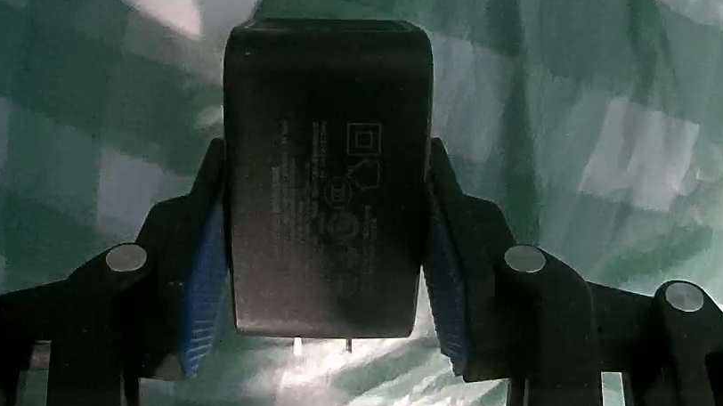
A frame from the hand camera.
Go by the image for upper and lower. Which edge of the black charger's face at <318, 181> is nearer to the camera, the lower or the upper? The upper edge
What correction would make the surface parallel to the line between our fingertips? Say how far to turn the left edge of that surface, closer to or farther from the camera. Turn it 3 degrees closer to the camera
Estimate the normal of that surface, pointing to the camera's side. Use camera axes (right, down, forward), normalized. [0.00, 0.32, -0.95]
